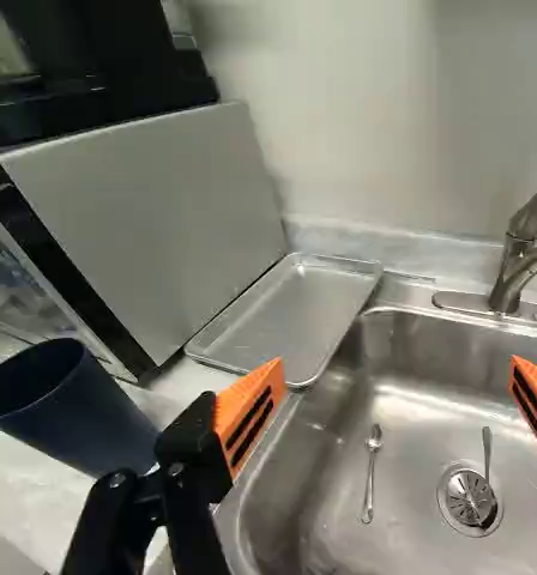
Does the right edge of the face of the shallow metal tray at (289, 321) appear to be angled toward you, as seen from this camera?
Yes
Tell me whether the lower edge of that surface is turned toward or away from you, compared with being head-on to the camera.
Toward me
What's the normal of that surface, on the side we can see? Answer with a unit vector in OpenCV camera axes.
x=-0.28, y=-0.79, z=-0.55
